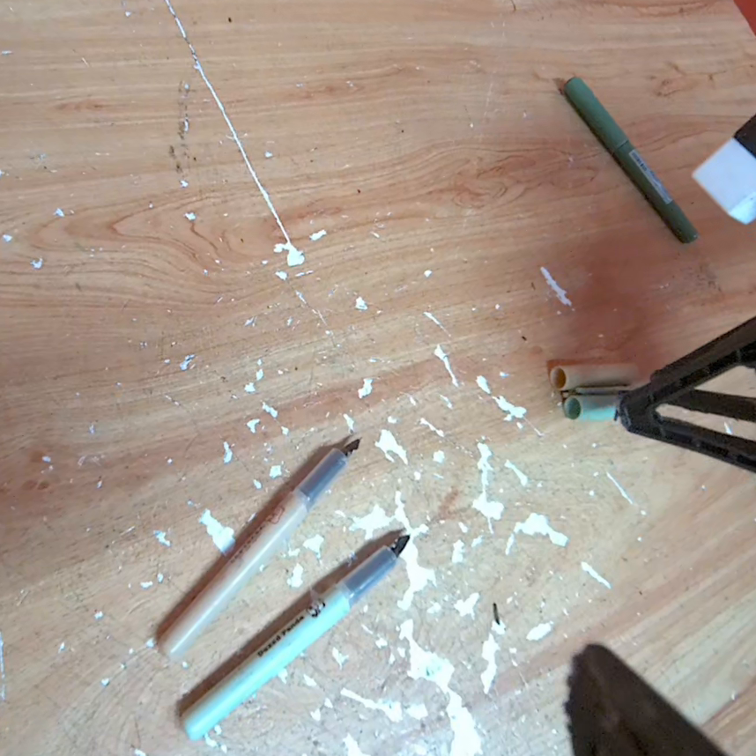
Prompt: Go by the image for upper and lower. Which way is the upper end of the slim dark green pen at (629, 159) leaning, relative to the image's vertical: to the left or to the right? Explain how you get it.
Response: Ends: upper (567, 80); lower (693, 241)
Result: to the left

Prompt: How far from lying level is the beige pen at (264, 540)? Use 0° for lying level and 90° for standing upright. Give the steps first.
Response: Ends: upper (356, 438); lower (163, 652)
Axis, lower to upper (right, down, forward): (0.61, -0.61, 0.51)
Up: (0.45, -0.31, -0.84)
Result: 2 degrees

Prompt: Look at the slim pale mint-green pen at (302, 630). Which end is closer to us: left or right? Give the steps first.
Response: Ends: right (409, 538); left (185, 731)
Axis, left to right (right, down, forward): (0.71, -0.46, 0.53)
Result: the left end

